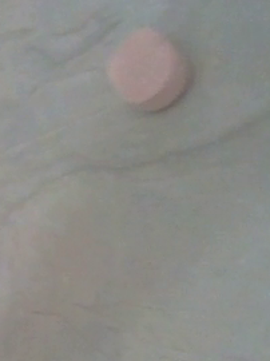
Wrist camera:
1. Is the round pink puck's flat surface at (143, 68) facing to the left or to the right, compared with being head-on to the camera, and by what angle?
left by 36°
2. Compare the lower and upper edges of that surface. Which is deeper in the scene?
upper
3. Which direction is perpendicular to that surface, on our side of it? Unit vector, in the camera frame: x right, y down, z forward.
[-0.54, -0.24, -0.81]
